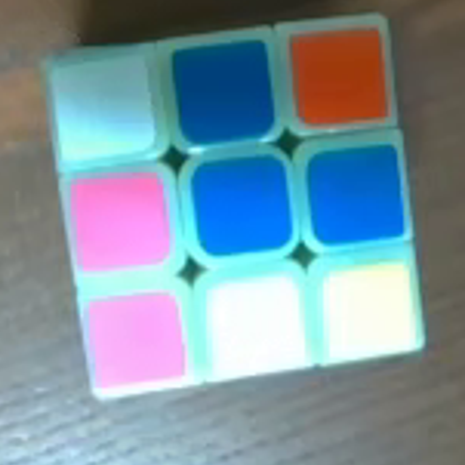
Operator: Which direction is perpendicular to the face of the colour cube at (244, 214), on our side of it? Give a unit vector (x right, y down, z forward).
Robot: [0.04, 0.13, -0.99]
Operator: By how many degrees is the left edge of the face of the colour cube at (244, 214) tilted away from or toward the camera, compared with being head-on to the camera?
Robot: toward by 3 degrees
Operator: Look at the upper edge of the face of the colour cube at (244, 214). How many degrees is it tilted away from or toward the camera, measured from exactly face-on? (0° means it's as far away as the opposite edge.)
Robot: toward by 6 degrees
